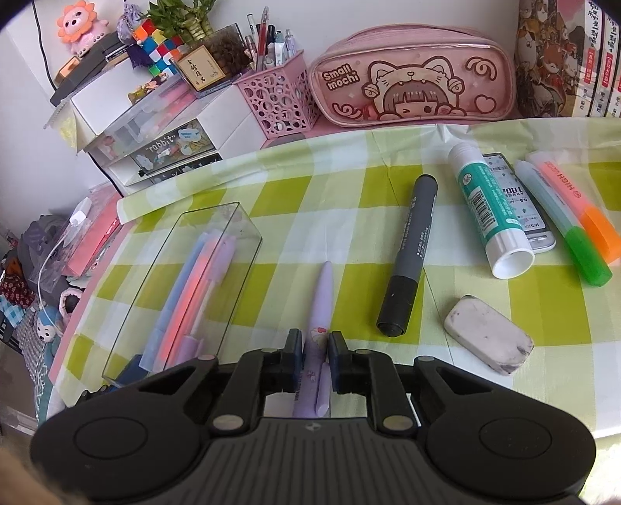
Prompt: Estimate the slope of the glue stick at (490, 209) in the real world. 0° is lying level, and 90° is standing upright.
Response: 1°

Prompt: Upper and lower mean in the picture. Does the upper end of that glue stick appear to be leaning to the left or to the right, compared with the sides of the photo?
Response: Left

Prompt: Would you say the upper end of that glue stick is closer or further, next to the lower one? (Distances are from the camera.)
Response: Further

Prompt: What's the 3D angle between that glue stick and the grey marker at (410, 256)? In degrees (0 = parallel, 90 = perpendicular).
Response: 18°

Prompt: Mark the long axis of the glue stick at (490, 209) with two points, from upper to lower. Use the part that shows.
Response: (457, 144) and (516, 276)

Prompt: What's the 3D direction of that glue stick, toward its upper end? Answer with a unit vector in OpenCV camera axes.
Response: x=0.08, y=-0.79, z=0.61

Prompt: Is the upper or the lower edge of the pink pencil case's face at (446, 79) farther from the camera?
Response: Lower

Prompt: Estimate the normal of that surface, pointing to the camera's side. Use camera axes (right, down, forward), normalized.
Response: x=-0.20, y=0.76, z=-0.62

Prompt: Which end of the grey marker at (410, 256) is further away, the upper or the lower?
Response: Upper

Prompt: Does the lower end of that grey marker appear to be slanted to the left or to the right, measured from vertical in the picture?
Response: Left

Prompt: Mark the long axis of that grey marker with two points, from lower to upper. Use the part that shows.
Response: (389, 337) and (426, 174)

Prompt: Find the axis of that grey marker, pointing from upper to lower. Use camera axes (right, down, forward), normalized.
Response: x=-0.37, y=0.80, z=-0.48

